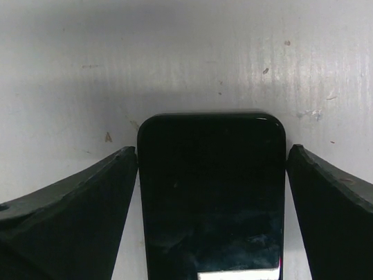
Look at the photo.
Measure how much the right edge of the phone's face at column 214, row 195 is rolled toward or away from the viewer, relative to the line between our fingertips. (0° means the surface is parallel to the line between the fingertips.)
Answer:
1 degree away.
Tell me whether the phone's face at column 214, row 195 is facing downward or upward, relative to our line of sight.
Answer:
Down.
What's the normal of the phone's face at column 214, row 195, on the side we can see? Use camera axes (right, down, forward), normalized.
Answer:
x=-0.09, y=0.23, z=-0.97
